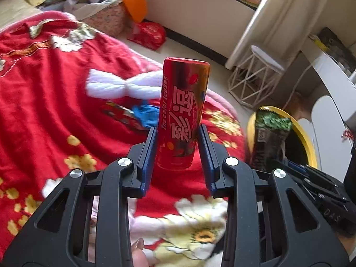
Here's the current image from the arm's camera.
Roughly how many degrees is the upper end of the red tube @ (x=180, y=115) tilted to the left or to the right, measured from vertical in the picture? 9 degrees right.
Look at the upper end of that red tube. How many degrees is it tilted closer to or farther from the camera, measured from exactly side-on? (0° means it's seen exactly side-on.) 24 degrees closer.
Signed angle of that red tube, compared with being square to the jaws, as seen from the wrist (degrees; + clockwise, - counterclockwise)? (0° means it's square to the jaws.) 7
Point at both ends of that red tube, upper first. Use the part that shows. (x=188, y=58) and (x=171, y=171)
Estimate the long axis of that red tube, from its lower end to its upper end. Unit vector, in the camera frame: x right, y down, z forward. (0.14, -0.88, -0.46)
